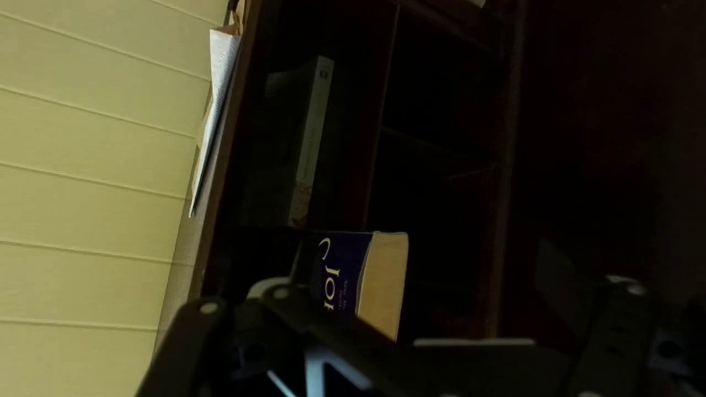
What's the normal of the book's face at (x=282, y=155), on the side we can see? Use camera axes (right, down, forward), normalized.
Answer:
x=-0.69, y=-0.22, z=-0.69
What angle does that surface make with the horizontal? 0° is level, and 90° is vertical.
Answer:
18°
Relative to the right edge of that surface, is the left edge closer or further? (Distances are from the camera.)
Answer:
further
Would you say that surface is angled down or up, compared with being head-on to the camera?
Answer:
up
